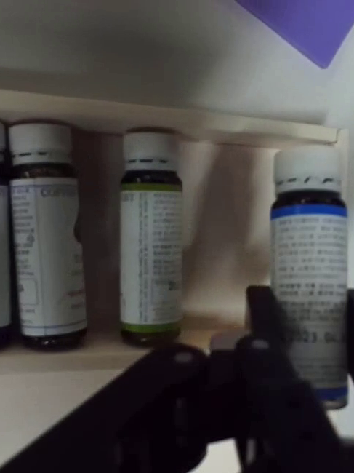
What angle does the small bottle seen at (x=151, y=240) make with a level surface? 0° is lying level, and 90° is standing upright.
1°.
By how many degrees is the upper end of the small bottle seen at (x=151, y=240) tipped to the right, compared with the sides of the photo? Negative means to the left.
1
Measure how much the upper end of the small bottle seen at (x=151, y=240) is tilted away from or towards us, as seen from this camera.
Towards by 1°.
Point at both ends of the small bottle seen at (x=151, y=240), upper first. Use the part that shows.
(x=153, y=132) and (x=149, y=346)
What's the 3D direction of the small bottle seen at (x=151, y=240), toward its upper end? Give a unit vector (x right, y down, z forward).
[0.02, -1.00, -0.01]
